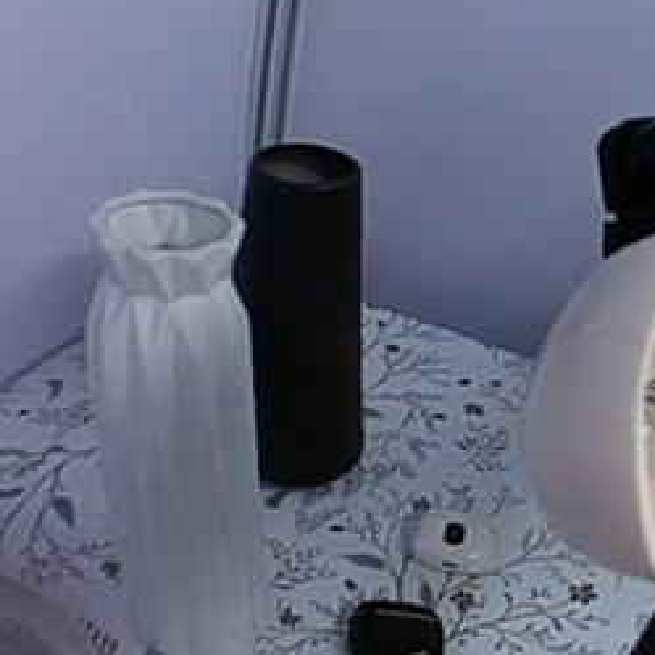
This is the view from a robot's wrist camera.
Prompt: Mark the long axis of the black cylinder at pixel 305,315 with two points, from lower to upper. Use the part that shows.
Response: 313,485 and 308,145

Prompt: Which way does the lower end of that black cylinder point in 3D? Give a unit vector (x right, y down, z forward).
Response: (-0.01, 0.89, 0.45)

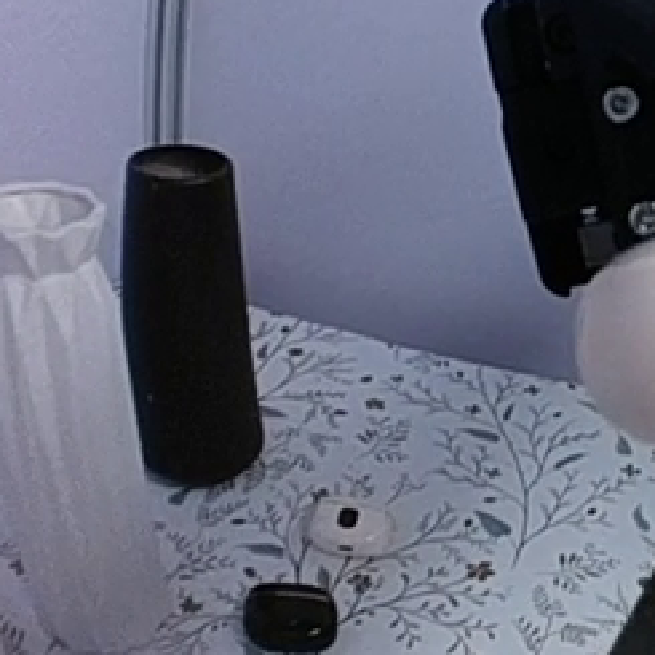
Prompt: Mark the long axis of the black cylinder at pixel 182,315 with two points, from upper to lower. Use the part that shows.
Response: 170,145 and 209,485

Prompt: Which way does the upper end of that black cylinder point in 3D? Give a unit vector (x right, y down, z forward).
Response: (-0.04, -0.91, -0.41)

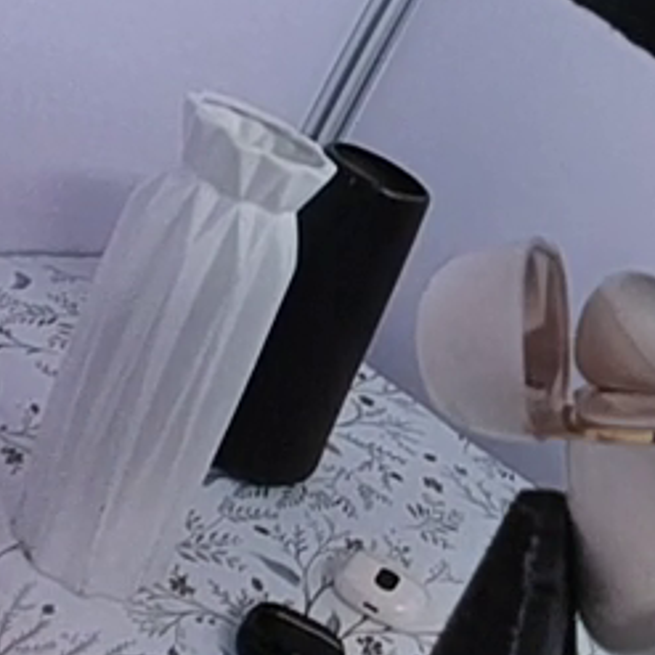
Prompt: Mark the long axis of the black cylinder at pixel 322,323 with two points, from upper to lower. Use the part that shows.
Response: 383,158 and 267,492

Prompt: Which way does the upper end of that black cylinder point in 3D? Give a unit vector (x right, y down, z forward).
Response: (0.32, -0.87, -0.36)

